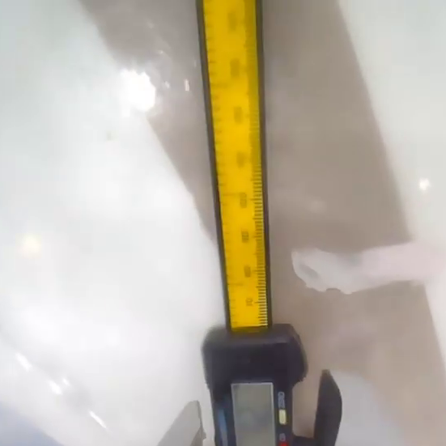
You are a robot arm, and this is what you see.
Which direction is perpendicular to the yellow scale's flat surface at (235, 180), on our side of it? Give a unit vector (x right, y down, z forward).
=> x=-0.03, y=0.04, z=-1.00
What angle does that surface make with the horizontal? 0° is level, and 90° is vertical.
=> 7°.
